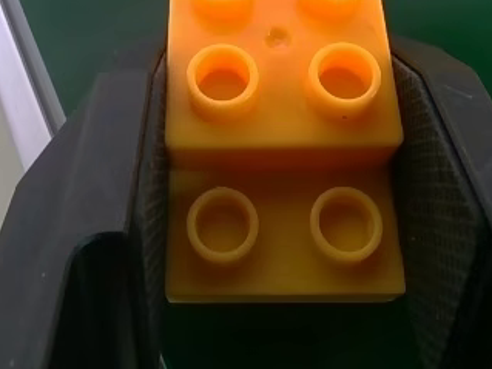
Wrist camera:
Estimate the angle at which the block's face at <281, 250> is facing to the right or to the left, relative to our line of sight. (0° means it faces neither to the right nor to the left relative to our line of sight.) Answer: 4 degrees right
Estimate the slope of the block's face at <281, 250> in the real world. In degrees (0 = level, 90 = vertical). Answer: 11 degrees
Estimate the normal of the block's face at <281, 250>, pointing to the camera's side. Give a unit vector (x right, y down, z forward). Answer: (0.01, -0.11, -0.99)
